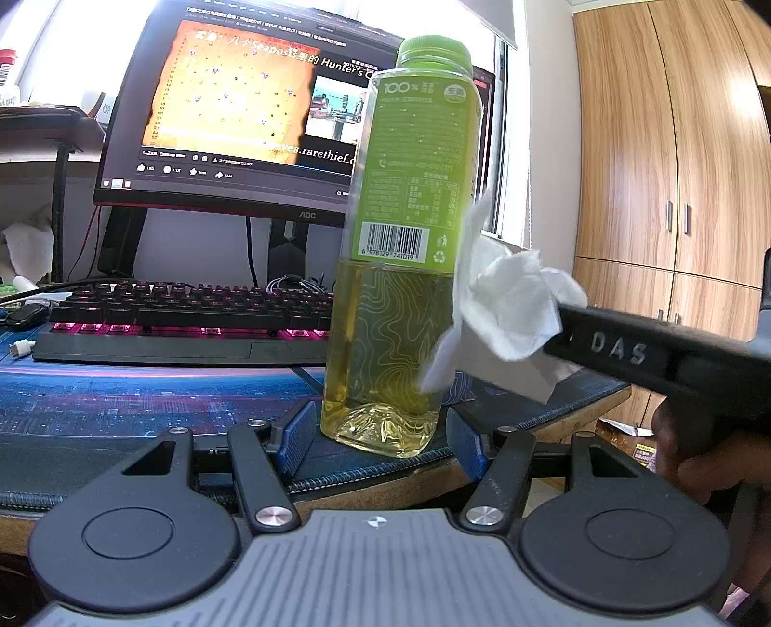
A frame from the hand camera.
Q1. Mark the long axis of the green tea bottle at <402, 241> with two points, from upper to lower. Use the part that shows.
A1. <437, 35> and <363, 451>

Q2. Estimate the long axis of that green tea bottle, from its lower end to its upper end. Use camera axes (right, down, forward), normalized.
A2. (0.18, -0.98, -0.13)

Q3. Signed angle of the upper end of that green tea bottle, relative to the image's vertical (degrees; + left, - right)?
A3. -10

